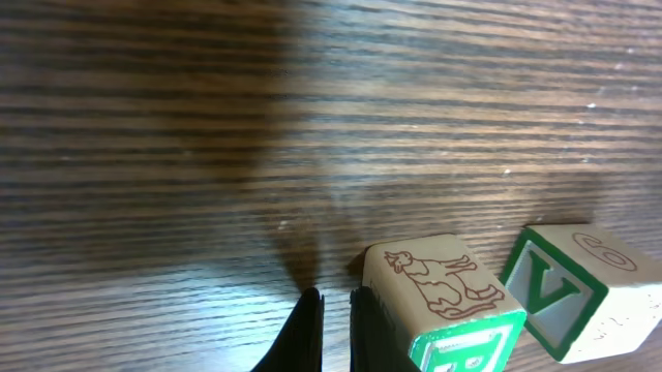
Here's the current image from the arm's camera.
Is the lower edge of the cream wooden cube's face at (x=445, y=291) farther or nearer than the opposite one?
nearer
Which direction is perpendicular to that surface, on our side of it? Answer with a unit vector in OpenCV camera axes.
(0.01, -0.87, -0.49)
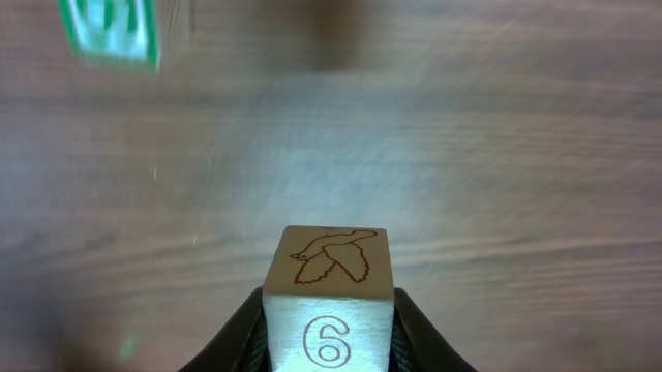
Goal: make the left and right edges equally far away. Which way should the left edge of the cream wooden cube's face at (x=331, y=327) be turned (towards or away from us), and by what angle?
turn it 5° towards us
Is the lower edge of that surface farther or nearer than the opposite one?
farther
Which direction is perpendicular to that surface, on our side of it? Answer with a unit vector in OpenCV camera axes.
(-0.06, 0.37, -0.93)
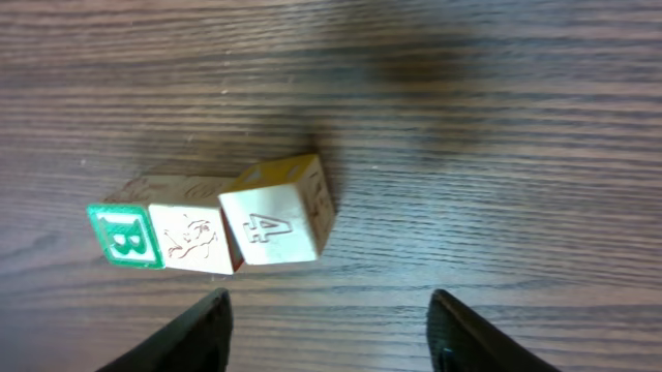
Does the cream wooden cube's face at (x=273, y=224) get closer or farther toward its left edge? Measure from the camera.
farther
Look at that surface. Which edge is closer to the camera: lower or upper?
upper
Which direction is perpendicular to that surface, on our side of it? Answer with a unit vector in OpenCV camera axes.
(-0.19, 0.36, -0.91)
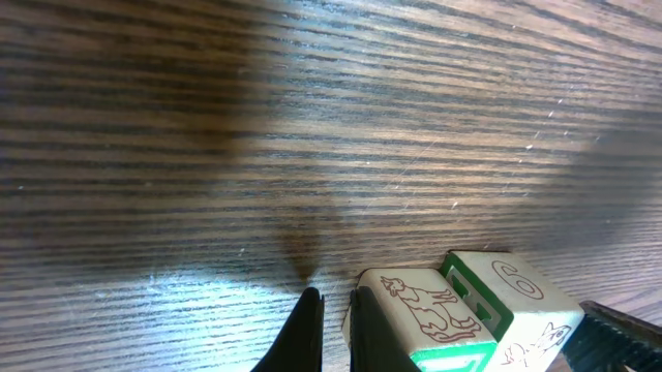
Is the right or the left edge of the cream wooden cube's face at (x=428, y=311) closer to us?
left
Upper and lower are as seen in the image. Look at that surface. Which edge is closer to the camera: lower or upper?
lower
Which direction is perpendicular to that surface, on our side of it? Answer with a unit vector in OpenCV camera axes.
(0.19, -0.90, -0.38)
